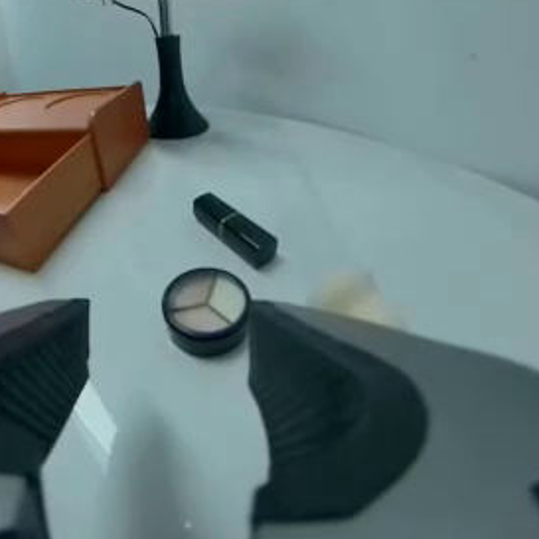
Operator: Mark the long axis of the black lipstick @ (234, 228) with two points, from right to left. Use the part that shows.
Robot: (273, 259) and (195, 198)
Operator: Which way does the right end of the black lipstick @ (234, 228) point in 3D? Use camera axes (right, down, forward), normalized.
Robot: x=0.72, y=0.58, z=-0.38
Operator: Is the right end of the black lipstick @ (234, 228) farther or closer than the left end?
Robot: closer
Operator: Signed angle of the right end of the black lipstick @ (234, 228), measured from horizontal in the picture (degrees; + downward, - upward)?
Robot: 38
